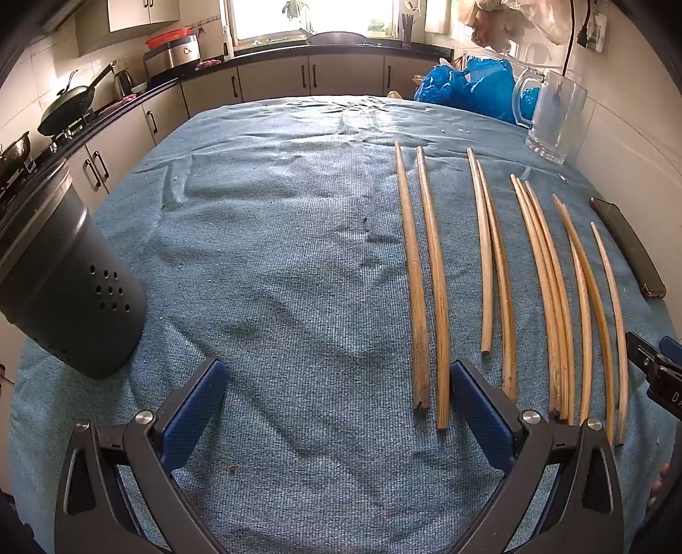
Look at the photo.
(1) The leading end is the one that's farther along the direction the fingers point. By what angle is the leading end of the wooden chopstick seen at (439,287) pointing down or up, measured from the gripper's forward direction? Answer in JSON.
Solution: {"direction": "up", "degrees": 40}
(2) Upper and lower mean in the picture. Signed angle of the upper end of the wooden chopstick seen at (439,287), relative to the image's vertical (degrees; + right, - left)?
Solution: -5
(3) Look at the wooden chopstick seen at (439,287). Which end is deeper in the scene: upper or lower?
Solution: Upper
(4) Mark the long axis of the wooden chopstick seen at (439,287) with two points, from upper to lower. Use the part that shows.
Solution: (416,146) and (441,429)
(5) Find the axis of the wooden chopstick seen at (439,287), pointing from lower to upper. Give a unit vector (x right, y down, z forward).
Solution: x=0.14, y=-0.79, z=0.59
